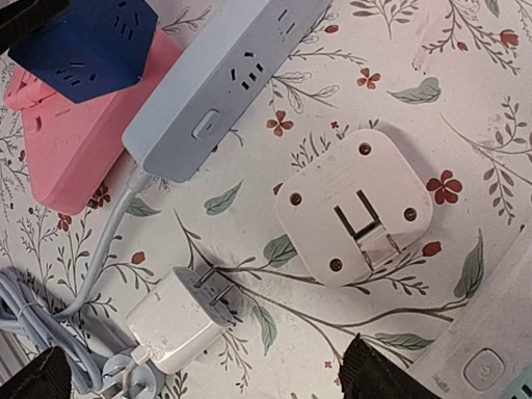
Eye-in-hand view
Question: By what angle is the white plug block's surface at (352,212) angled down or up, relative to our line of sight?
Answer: up by 5°

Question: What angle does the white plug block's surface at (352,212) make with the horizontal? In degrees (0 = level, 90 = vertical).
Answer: 0°

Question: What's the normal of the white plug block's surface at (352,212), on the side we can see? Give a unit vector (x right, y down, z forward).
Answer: [-0.33, -0.13, -0.94]

